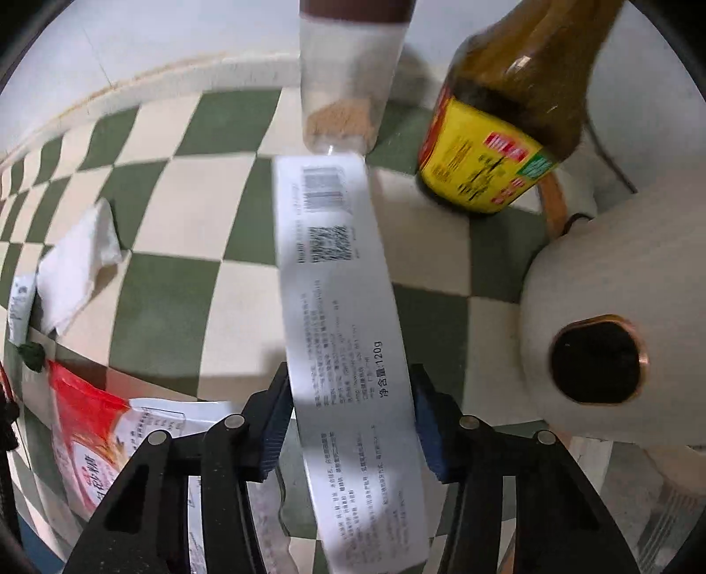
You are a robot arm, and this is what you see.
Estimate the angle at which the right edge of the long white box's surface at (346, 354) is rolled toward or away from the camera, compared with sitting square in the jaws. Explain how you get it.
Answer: Normal (right, down, forward): [0.15, -0.36, -0.92]
Line between the fingertips: [1.00, 0.00, 0.01]
Result: 8 deg away from the camera.
